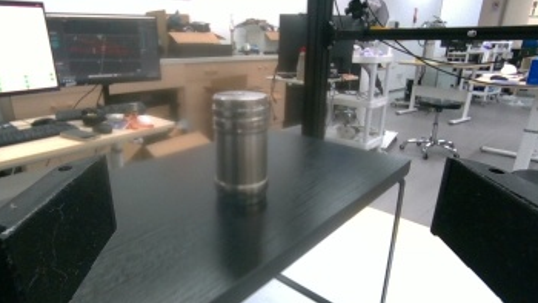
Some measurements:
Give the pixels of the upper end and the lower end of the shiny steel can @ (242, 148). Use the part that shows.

(241, 91) and (242, 203)

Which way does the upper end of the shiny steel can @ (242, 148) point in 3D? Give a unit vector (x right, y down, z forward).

x=0.01, y=-0.96, z=-0.29

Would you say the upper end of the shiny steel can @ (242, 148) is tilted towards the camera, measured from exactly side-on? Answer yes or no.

yes

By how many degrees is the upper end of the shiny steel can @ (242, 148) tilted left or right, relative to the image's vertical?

1° left

